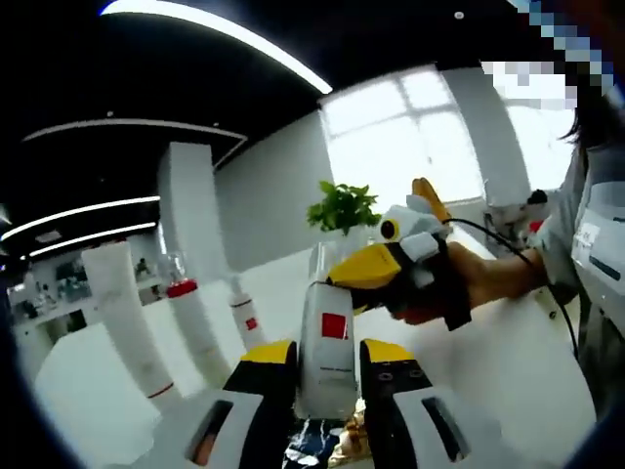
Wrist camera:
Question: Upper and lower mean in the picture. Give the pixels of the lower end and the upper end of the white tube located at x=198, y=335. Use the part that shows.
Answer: x=224, y=385 and x=178, y=281

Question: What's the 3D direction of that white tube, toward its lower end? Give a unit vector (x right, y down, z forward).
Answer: x=0.26, y=0.97, z=-0.01

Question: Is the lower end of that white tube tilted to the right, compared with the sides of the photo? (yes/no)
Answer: yes

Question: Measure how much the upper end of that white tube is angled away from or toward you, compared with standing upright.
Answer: 4° away

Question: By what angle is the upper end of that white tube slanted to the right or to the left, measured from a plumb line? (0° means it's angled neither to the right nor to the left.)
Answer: 1° left

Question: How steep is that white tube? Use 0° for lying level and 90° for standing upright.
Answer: 86°

